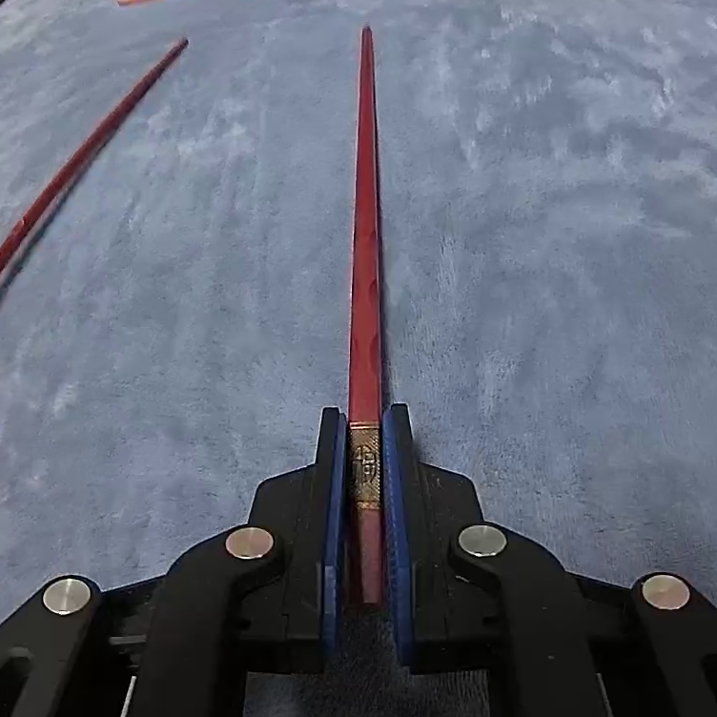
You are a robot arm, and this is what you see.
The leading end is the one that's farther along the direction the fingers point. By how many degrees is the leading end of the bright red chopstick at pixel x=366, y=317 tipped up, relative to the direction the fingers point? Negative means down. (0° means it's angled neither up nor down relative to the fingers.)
32
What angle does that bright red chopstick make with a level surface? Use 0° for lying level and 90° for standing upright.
5°
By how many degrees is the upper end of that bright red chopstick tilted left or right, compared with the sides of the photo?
0°
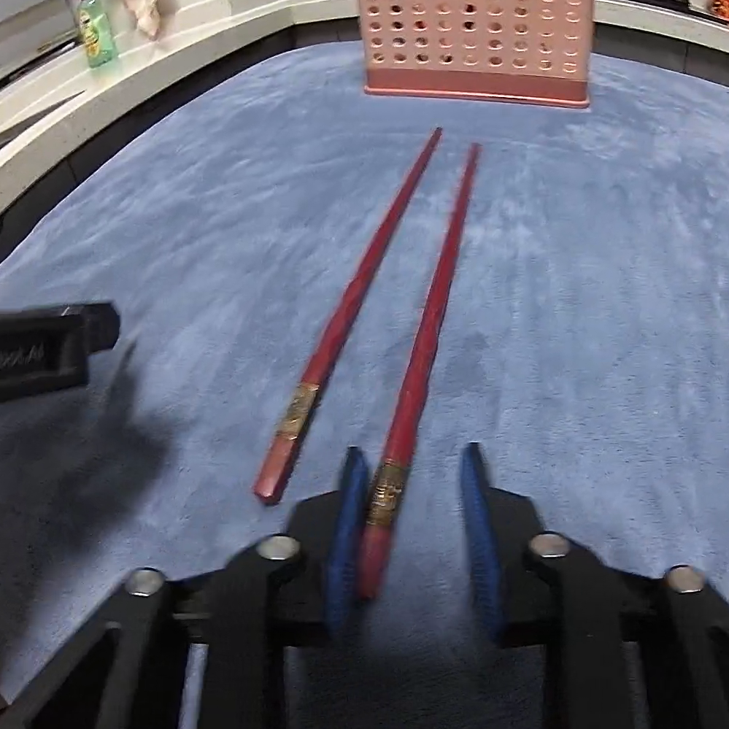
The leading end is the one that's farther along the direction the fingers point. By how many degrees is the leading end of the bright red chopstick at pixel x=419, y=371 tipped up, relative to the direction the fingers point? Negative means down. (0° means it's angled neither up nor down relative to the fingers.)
37
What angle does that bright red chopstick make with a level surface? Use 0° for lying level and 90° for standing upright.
0°
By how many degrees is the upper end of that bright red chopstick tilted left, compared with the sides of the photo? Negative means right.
-14
